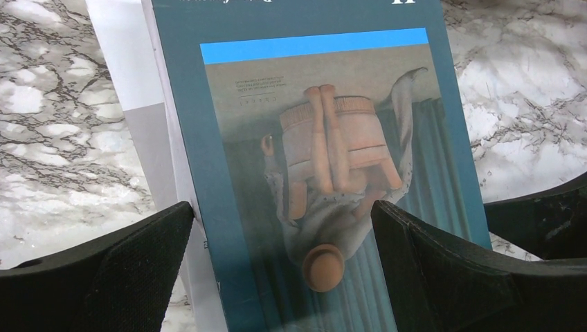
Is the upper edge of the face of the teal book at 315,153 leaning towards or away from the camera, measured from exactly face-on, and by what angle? 8 deg away
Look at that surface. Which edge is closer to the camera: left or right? left
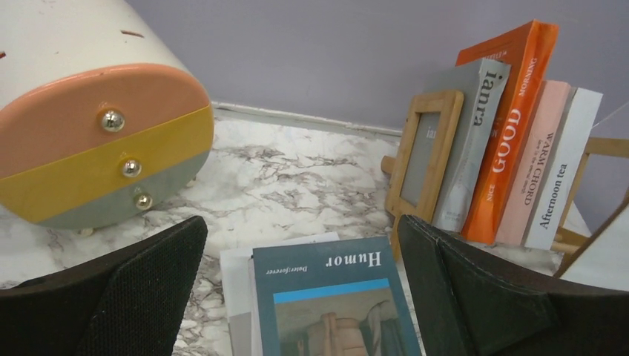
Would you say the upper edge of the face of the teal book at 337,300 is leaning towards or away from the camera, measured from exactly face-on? away
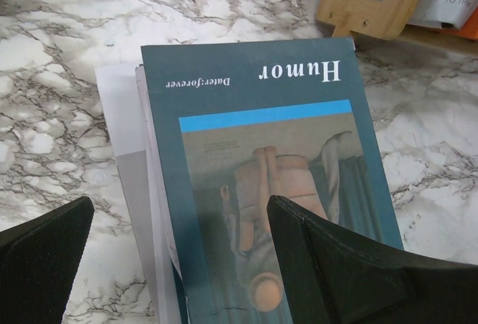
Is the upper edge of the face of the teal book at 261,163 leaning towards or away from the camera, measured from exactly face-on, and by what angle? 11 deg away
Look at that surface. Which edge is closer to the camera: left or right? left
